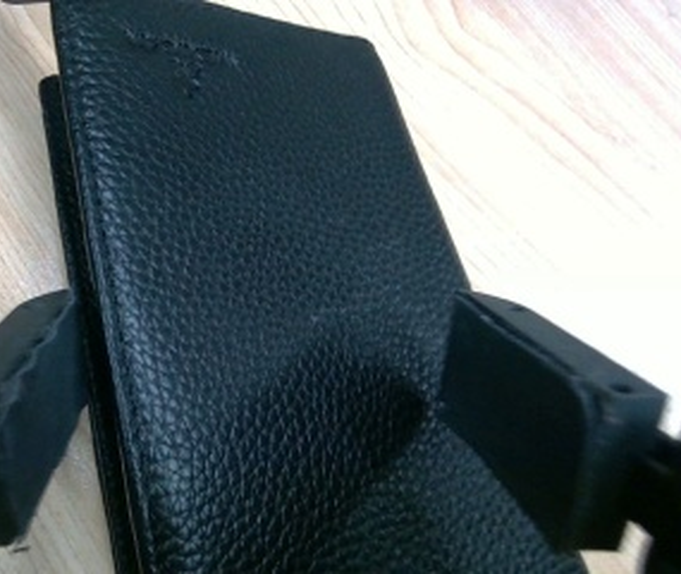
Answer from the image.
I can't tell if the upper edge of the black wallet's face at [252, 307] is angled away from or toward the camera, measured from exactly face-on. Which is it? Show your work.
Normal (right, down, forward): [0.47, -0.35, -0.81]
Result: Away from the camera
